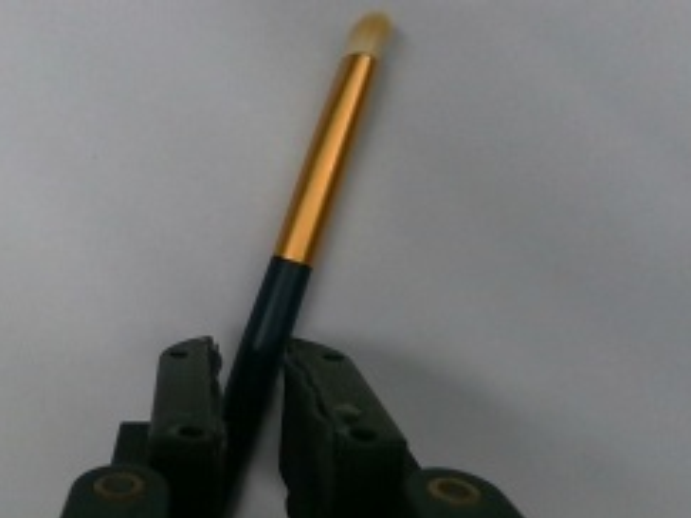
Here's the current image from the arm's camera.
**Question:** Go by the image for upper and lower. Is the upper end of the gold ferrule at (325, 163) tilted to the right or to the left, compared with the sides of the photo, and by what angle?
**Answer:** 19 deg to the right

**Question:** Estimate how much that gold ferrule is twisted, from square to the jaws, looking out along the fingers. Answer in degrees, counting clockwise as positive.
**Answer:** 18

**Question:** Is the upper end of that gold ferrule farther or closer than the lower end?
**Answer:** farther

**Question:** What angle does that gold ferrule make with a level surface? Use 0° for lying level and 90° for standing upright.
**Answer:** 1 deg

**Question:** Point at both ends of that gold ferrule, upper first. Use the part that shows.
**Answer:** (362, 53) and (292, 261)

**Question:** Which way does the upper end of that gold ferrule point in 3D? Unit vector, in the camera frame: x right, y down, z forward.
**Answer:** x=0.31, y=-0.95, z=0.09

